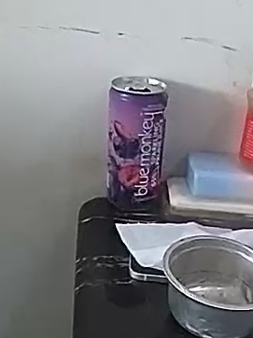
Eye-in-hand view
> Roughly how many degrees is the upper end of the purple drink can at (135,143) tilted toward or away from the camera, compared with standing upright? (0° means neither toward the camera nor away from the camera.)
Away by 1 deg
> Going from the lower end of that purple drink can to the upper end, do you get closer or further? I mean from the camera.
Closer
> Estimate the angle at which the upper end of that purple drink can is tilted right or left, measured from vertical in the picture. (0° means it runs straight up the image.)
Right by 4 deg
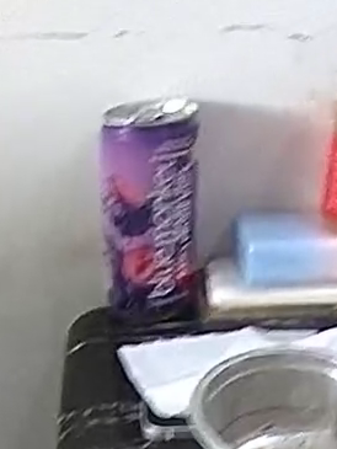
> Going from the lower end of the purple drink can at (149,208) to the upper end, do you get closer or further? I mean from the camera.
Closer
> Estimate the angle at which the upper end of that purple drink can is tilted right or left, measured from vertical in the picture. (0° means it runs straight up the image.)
0 deg
